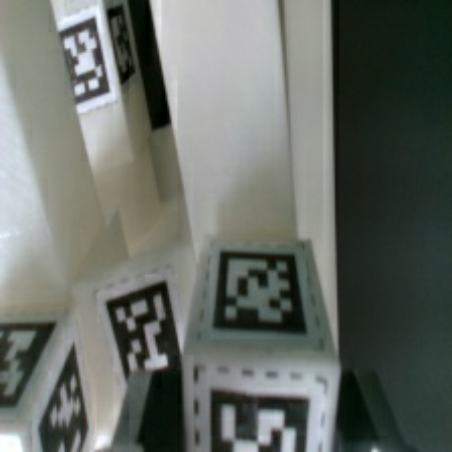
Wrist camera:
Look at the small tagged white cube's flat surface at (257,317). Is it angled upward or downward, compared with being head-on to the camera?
Up
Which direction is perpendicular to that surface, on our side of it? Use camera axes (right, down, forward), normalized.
[0.03, -0.89, -0.46]
